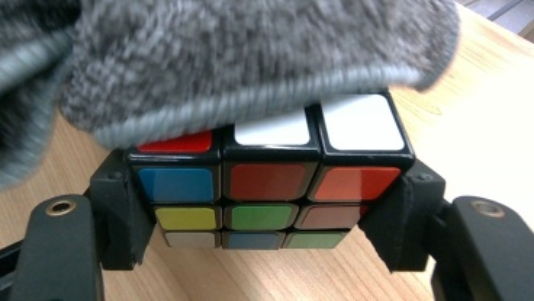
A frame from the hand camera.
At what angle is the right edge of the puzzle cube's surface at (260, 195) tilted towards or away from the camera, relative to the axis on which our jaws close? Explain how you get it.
Normal (right, down, forward): x=0.10, y=0.79, z=-0.60
Line between the fingertips: x=0.99, y=0.00, z=0.14
Result: Away by 1 deg.
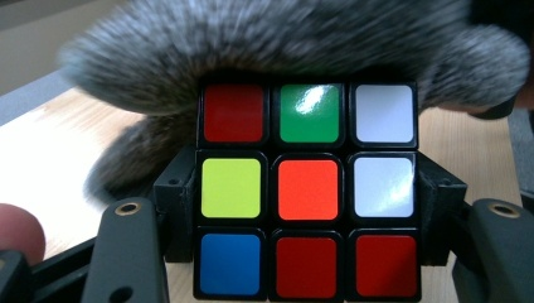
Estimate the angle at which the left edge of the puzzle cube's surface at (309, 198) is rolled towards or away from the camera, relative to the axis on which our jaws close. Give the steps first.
Normal (right, down, forward): x=-0.05, y=-0.06, z=-1.00
Line between the fingertips: x=1.00, y=0.00, z=0.00
Result: Away by 3 deg.
